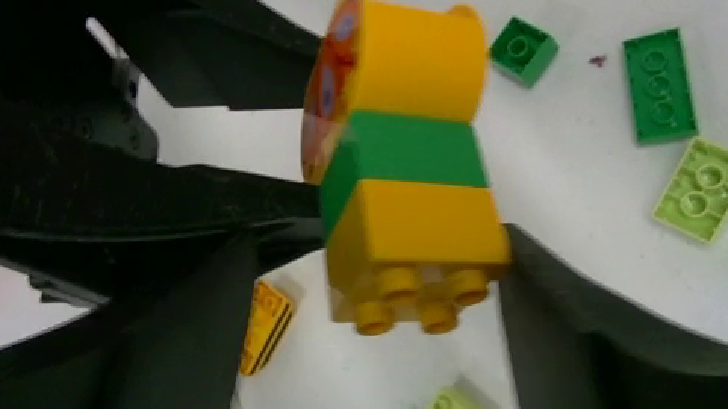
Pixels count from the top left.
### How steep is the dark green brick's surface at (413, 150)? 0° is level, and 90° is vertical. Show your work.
Normal (right, down, forward): (0.25, -0.54, -0.81)
Up: (-0.55, -0.21, -0.81)
Result: 51 degrees.

